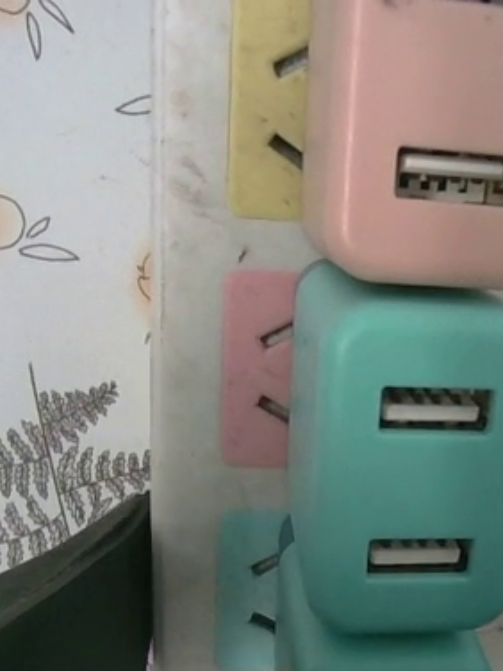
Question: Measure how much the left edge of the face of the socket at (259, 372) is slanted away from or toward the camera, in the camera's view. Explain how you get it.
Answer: Normal (right, down, forward): x=-0.08, y=0.18, z=-0.98
Result: away by 4°

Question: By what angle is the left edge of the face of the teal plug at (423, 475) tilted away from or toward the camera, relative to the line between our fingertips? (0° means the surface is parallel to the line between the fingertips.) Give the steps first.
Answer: Normal (right, down, forward): x=-0.02, y=0.13, z=-0.99
Line between the fingertips: x=0.99, y=-0.01, z=-0.17
Result: toward by 8°

